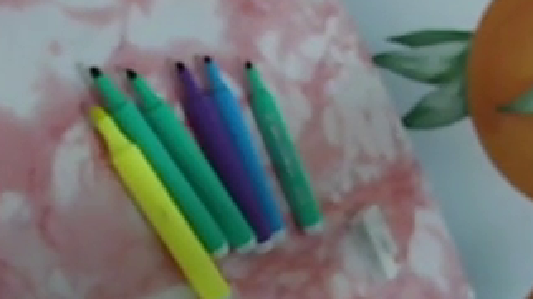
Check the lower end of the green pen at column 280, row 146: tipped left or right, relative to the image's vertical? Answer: right
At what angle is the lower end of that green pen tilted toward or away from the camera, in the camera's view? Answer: toward by 3 degrees
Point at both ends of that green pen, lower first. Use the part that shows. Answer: column 312, row 231 and column 246, row 63
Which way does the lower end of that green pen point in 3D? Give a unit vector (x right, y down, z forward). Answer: (0.37, 0.93, -0.05)
